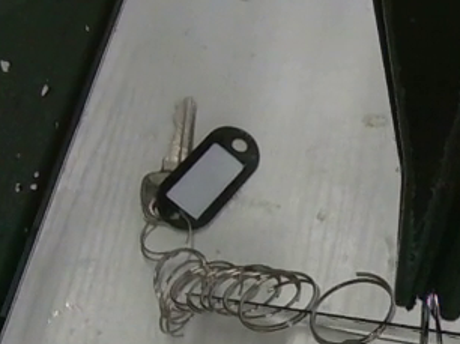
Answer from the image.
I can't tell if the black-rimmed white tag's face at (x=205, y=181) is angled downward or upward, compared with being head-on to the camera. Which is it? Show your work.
Normal (right, down, forward): x=0.14, y=-0.33, z=-0.93
Result: upward
